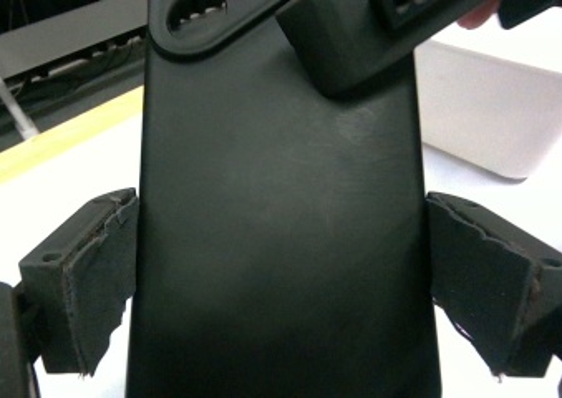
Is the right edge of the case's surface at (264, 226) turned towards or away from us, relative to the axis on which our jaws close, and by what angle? towards by 2°
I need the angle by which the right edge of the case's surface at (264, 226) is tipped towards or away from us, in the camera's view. away by 1°
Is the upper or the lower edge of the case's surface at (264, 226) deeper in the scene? upper
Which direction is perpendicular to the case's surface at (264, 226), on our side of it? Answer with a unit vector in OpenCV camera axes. [0.06, -0.25, -0.97]
